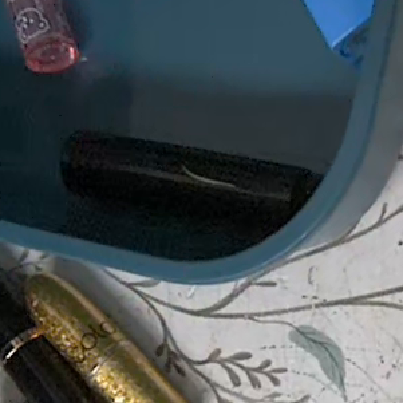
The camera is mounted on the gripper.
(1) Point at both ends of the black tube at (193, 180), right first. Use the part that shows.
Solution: (316, 198) and (61, 162)
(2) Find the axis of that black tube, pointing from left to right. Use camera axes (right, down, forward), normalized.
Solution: (0.86, 0.10, -0.49)
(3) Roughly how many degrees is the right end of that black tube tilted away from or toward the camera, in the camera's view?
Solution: Toward by 31 degrees
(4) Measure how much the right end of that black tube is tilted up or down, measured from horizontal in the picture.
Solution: Down by 8 degrees
